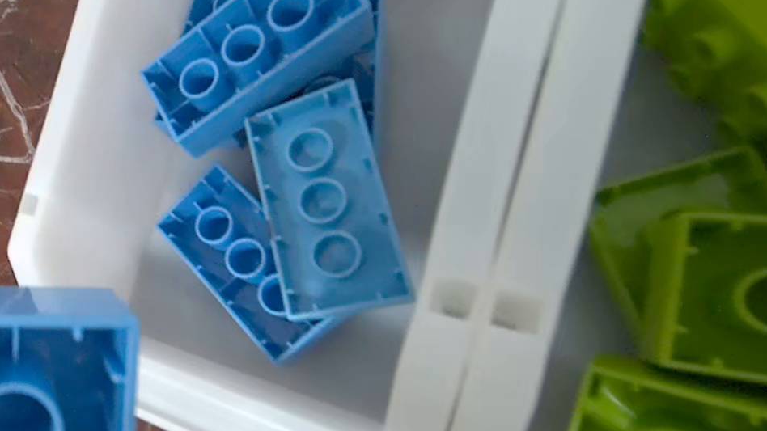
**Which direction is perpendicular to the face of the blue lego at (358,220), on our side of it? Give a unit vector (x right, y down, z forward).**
x=-0.15, y=-0.24, z=-0.96

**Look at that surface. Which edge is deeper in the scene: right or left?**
left

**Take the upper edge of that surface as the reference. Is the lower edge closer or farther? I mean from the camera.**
closer

